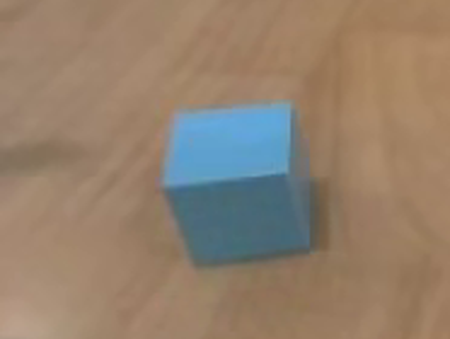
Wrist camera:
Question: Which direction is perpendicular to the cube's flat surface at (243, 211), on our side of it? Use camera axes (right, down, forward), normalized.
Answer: (-0.07, 0.66, -0.75)

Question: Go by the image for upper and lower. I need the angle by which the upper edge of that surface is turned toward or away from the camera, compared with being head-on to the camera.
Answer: Toward the camera by 44 degrees

